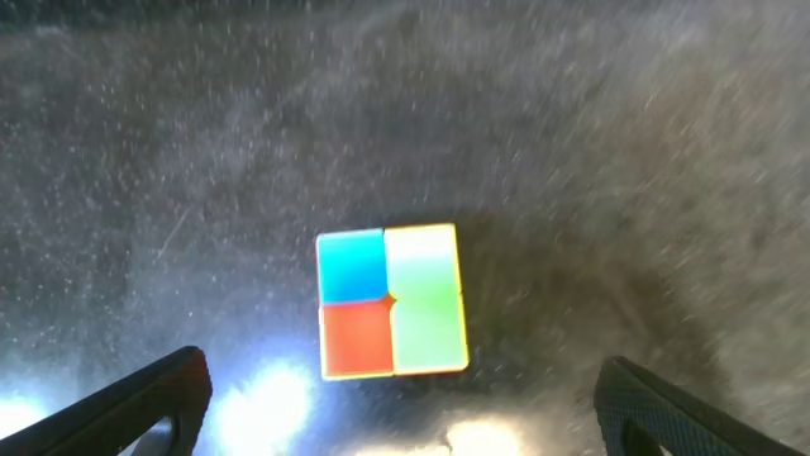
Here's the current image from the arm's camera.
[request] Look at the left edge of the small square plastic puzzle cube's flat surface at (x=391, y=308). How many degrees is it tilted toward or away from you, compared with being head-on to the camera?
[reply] away from me by 6°
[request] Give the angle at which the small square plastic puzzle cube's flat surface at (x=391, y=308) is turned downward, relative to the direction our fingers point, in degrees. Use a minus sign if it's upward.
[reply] -39
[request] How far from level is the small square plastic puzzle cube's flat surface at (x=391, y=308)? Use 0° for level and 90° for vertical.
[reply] 0°
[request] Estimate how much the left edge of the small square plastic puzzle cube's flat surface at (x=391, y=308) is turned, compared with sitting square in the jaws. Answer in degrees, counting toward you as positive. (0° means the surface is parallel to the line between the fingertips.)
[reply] -4
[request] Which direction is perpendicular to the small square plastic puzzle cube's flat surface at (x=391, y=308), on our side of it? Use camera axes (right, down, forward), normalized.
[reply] (-0.07, -0.20, -0.98)
